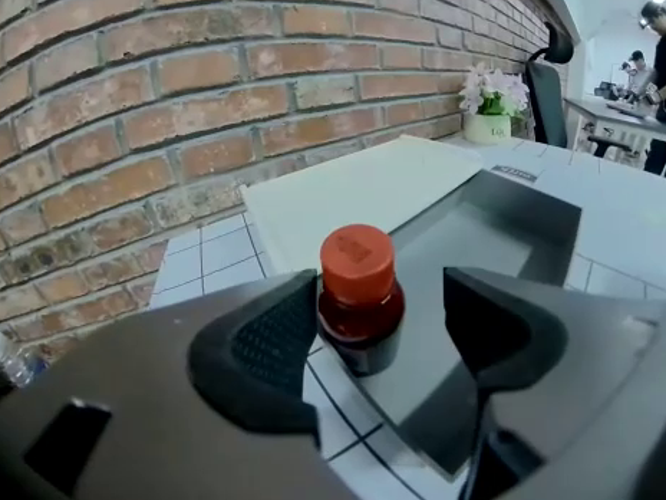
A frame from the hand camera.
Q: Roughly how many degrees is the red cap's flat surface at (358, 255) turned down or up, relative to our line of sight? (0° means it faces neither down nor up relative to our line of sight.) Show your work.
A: Normal (right, down, forward): (-0.17, -0.61, -0.78)
Result: Up by 36°
